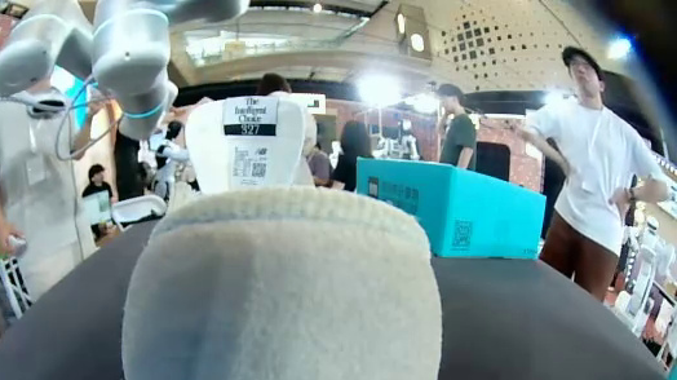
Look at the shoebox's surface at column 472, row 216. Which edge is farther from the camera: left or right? The right edge.
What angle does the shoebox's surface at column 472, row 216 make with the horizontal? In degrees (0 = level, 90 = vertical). 89°.
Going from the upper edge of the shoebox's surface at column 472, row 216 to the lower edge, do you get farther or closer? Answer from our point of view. Farther.
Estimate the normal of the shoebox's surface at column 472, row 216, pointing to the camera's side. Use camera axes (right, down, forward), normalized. [0.31, 0.12, -0.94]
